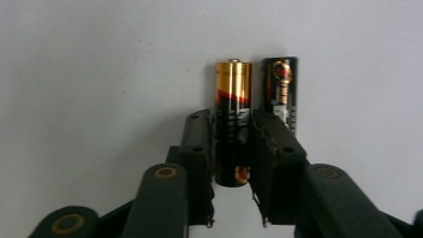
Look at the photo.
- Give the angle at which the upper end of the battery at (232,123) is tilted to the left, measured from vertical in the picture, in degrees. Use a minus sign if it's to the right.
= -1
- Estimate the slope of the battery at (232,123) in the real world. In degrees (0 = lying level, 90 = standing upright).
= 0 deg
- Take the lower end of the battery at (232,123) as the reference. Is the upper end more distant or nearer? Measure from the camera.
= nearer
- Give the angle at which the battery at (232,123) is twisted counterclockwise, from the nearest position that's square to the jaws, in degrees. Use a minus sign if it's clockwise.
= 0
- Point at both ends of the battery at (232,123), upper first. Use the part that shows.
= (233,59) and (231,186)
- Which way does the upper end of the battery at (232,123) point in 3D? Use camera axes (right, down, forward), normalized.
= (0.01, -0.99, -0.17)
